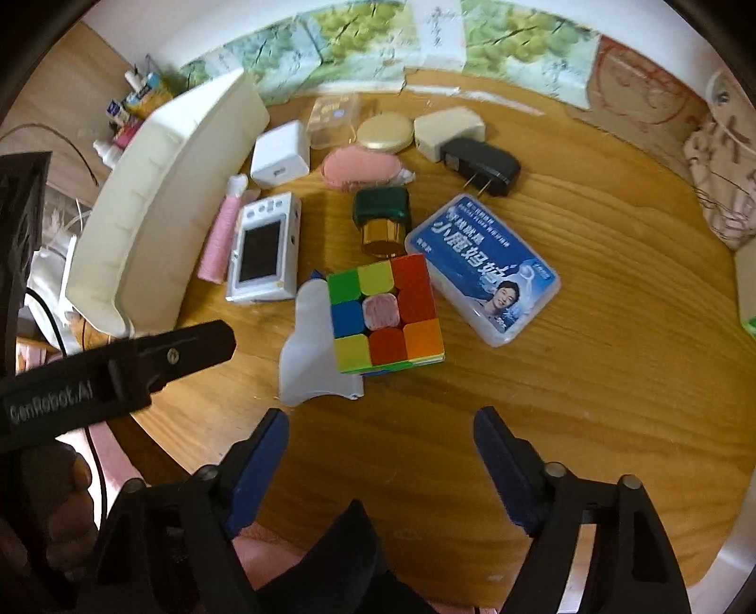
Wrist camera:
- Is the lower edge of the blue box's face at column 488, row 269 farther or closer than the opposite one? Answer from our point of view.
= closer
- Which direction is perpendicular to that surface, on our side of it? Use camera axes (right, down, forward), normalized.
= [-0.22, -0.24, -0.95]
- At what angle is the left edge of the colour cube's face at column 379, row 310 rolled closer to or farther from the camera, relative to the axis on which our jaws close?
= 12 degrees farther
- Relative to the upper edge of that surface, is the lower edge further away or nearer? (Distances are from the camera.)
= nearer
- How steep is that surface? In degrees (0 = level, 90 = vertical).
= 0 degrees
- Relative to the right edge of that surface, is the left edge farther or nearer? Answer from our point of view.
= farther
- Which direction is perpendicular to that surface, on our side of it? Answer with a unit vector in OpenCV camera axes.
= [-0.22, -0.24, -0.95]
